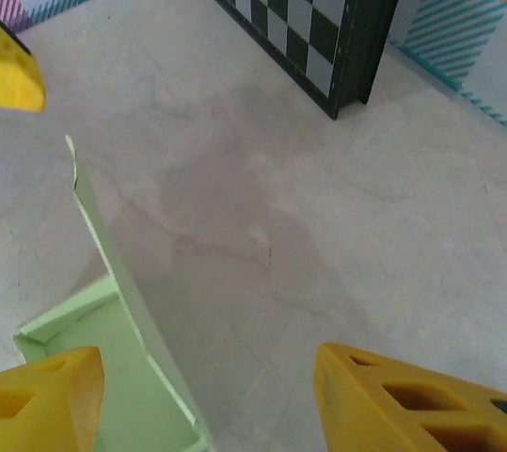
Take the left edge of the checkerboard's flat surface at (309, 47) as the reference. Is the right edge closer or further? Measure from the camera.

Closer

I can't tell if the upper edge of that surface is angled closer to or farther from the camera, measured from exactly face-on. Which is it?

Closer

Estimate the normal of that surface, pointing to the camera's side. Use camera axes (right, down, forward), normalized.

[-0.87, 0.45, -0.22]

